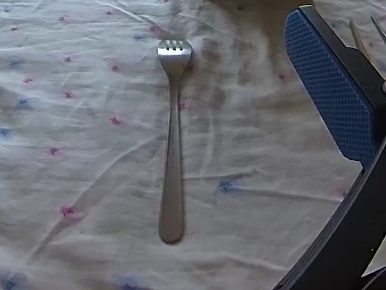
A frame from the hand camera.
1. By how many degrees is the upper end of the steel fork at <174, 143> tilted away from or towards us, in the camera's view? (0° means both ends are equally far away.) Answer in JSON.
{"direction": "away", "degrees": 37}
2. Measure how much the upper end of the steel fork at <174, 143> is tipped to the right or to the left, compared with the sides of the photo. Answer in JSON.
{"direction": "right", "degrees": 1}
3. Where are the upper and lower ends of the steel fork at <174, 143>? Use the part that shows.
<175, 39> and <170, 244>
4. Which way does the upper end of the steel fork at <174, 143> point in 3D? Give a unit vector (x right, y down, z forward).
x=-0.03, y=-0.84, z=0.55
